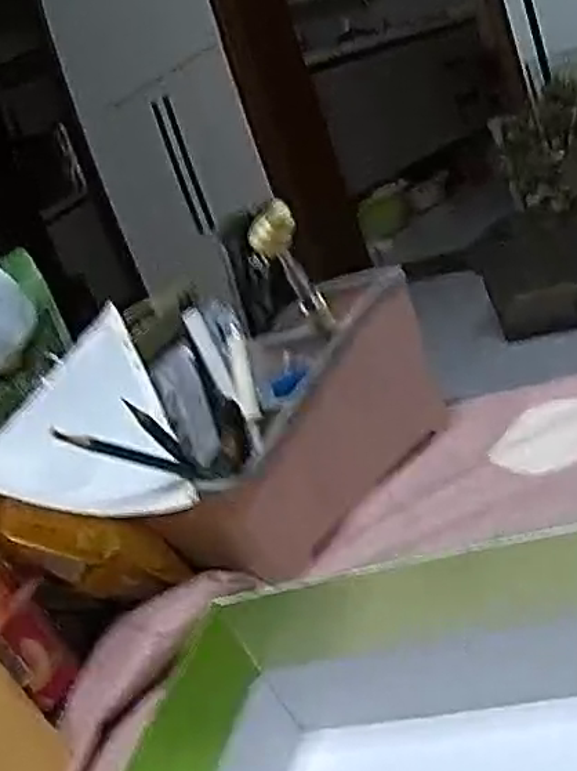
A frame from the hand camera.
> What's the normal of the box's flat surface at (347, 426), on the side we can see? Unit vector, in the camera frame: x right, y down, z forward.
(0.64, -0.02, -0.77)
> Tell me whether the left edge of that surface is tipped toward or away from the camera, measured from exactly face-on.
toward the camera
